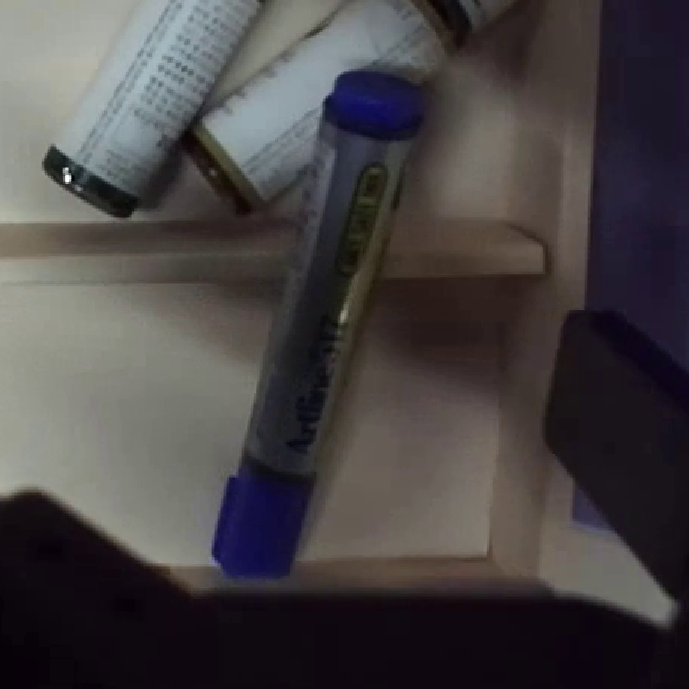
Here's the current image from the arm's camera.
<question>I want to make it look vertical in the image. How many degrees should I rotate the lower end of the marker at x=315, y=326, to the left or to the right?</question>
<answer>Turn it 16° right.</answer>
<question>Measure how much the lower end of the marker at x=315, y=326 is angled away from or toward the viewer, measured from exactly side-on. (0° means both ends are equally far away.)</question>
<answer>34° away.</answer>
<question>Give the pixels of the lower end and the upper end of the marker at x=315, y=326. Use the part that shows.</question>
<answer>x=243, y=580 and x=387, y=74</answer>
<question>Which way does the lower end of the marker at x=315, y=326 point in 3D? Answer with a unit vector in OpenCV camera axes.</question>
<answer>x=-0.25, y=0.81, z=0.54</answer>
